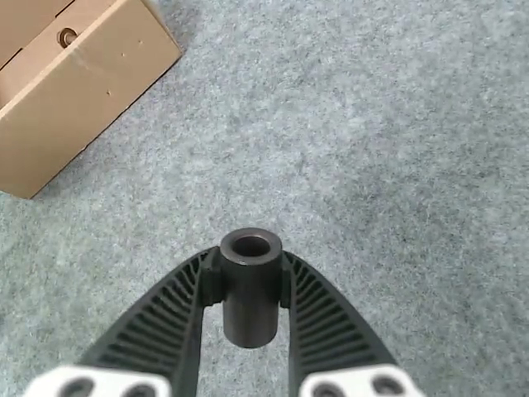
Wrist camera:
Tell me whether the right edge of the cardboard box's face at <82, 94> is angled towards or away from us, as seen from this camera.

Away from us

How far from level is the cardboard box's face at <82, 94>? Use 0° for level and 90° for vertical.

90 degrees

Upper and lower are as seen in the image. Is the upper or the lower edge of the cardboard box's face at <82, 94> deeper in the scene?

The lower edge

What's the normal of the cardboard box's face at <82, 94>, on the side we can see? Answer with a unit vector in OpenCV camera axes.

(0.59, 0.66, -0.47)

